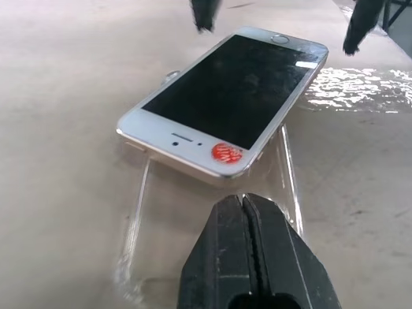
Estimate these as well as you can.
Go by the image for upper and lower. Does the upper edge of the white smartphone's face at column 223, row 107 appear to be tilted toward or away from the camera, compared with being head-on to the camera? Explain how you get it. Normal (right, down, forward): x=0.04, y=-0.73, z=-0.68
Result: Away.
